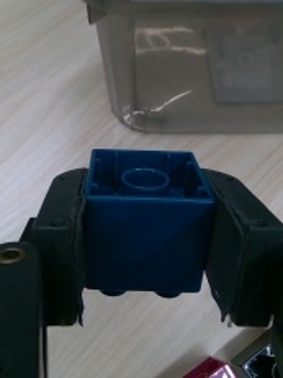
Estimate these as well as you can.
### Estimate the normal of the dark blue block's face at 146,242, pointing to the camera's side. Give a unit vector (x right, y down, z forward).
(0.08, 0.32, -0.94)

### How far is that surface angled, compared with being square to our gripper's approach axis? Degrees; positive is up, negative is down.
0

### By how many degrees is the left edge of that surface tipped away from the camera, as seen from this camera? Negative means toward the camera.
-6

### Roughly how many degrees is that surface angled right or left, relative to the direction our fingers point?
0 degrees

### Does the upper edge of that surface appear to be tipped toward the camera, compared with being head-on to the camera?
yep

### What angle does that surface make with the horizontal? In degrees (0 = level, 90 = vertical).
39 degrees

